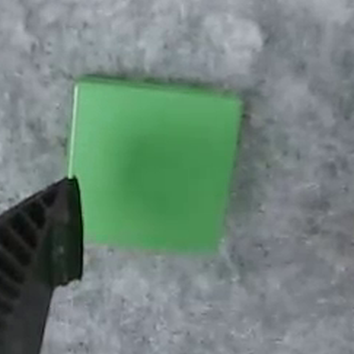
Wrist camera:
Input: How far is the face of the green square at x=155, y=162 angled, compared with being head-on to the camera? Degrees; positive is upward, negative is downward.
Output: -16
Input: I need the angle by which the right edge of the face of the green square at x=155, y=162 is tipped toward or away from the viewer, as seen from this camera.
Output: 4 deg away from the viewer
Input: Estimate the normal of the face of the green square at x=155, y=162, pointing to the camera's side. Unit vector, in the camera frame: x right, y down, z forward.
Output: (0.09, 0.30, -0.95)
